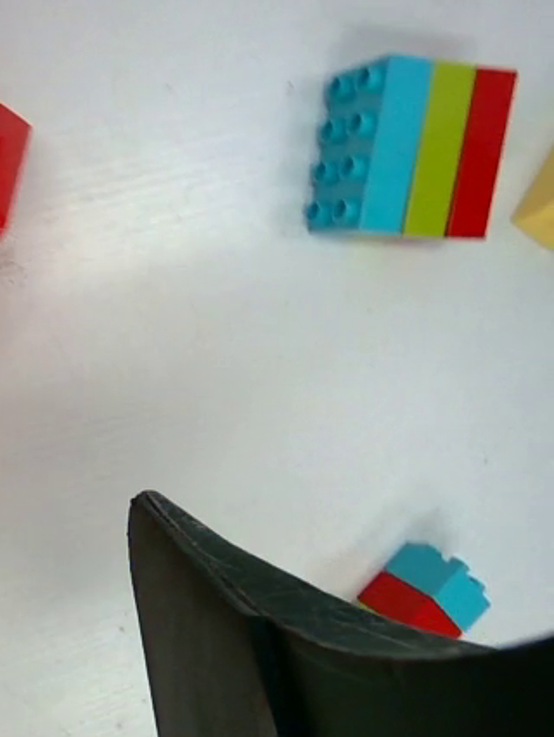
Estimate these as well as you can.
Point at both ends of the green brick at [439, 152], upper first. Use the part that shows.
[457, 61] and [424, 236]
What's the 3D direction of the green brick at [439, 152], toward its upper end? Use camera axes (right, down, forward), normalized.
x=0.12, y=-0.99, z=-0.11
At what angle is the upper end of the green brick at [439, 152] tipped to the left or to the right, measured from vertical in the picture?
11 deg to the right
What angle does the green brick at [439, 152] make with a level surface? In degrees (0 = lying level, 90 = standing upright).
0 deg
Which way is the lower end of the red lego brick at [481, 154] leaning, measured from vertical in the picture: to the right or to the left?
To the left
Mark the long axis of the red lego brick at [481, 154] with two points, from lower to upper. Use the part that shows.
[467, 236] and [496, 65]
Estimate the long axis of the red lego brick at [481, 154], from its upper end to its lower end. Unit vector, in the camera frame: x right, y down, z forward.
x=-0.08, y=0.99, z=0.14
